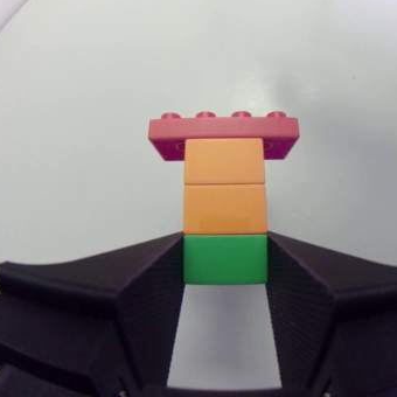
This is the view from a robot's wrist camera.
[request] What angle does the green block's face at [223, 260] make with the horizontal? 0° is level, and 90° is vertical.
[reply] 7°
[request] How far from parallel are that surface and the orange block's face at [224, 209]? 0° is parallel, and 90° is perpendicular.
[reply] 1°
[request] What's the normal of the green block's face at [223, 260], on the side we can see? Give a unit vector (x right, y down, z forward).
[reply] x=-0.12, y=-0.16, z=-0.98
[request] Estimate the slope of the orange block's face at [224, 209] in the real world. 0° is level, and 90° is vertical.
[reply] 7°
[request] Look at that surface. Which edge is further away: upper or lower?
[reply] the upper edge
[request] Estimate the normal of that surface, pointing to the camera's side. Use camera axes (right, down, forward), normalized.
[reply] x=-0.11, y=-0.18, z=-0.98
